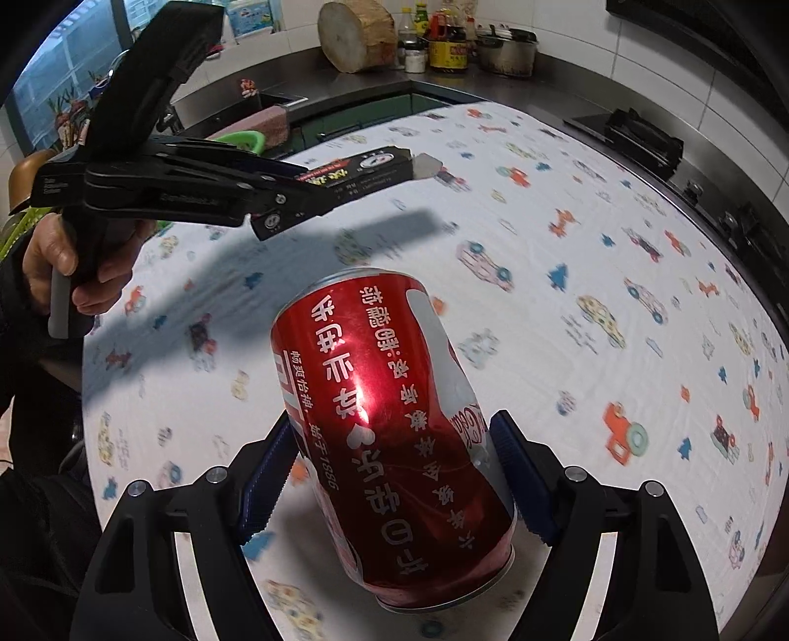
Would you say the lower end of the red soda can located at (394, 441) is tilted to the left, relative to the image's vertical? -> No
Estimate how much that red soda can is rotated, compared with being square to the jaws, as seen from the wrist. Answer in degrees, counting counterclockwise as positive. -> 22
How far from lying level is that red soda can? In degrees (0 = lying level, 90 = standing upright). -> 13°
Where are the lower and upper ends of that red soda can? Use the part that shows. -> (454, 603) and (340, 271)
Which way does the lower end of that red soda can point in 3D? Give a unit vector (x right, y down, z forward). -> x=0.32, y=0.89, z=-0.34
